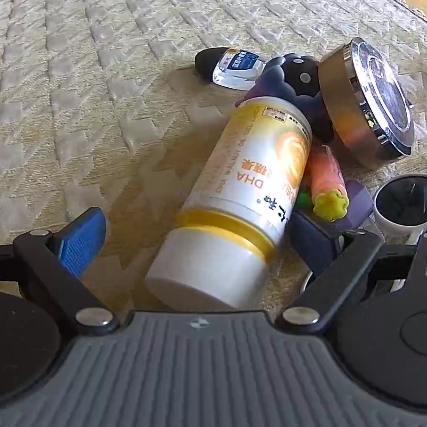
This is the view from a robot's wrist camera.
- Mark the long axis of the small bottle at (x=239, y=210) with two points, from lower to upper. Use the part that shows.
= (x=190, y=317) and (x=283, y=100)
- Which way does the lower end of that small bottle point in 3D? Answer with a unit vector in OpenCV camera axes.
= (-0.38, 0.80, -0.47)
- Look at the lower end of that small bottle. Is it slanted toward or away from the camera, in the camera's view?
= toward
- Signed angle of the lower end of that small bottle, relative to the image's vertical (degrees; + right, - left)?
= -23
